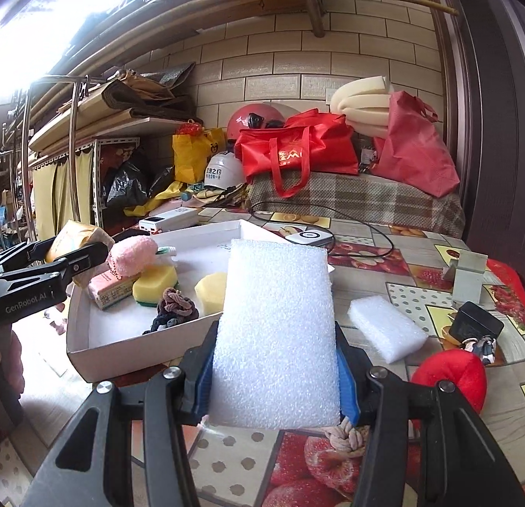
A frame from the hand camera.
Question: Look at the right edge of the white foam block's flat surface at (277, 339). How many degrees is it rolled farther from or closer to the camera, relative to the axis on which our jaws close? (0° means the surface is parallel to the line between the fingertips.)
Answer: farther from the camera by 3 deg

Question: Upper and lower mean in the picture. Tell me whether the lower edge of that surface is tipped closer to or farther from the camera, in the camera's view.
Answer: closer to the camera

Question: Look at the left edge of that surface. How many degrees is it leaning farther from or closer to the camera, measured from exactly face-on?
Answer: closer to the camera by 4 deg

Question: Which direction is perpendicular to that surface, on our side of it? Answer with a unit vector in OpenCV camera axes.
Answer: (0.02, -0.64, -0.77)

